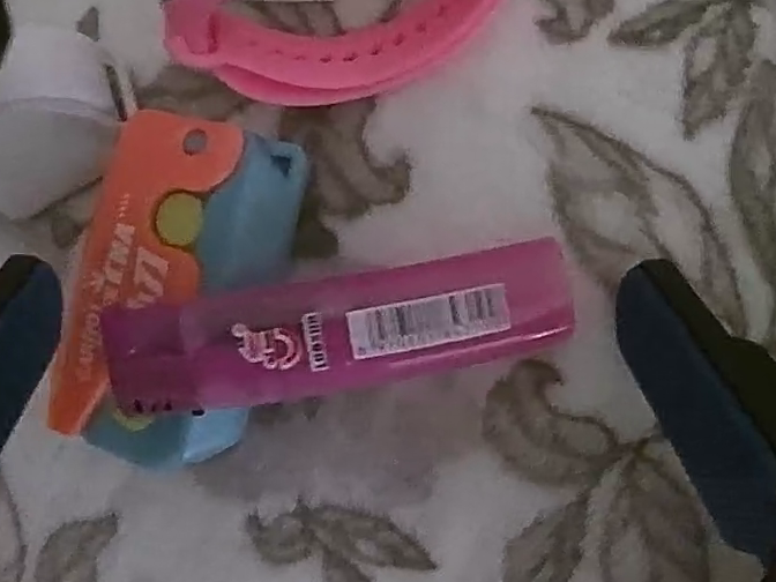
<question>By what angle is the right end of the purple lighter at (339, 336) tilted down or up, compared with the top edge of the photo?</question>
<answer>11° up</answer>
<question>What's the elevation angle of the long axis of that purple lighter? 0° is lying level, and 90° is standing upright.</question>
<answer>18°</answer>
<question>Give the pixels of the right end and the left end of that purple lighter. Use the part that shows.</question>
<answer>(568, 281) and (107, 371)</answer>
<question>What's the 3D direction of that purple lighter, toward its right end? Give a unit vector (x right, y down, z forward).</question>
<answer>[0.98, -0.21, 0.07]</answer>
